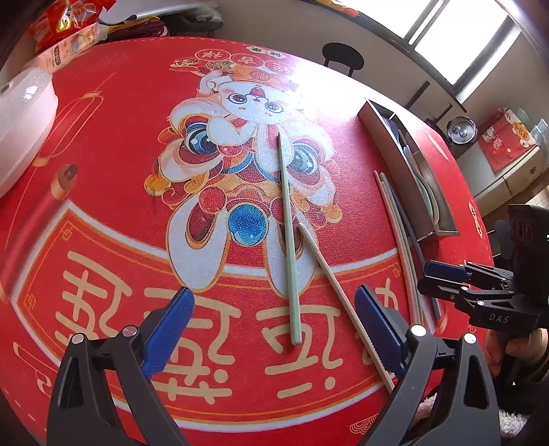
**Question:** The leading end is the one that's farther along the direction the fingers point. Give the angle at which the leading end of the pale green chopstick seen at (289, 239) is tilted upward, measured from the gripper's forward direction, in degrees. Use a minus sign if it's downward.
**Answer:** 50

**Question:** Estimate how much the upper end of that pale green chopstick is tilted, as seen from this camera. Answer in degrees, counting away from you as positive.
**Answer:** 28

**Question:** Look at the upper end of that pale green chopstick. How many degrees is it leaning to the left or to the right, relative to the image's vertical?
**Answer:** 5 deg to the left

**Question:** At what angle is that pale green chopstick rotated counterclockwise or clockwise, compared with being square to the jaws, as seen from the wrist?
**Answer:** 3 deg counterclockwise

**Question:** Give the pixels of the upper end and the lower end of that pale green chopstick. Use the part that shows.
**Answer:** (279, 133) and (296, 344)

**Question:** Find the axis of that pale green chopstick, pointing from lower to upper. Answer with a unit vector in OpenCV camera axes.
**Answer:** (-0.05, -0.90, 0.44)

